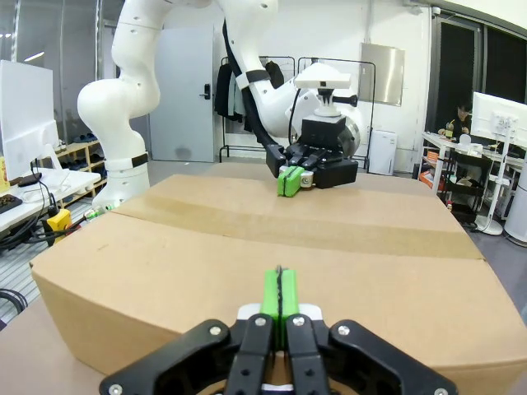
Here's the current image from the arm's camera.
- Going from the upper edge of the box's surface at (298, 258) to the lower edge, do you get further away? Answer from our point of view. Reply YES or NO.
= NO
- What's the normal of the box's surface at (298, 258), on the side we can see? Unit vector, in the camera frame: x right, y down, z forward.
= [0.02, -0.93, -0.37]
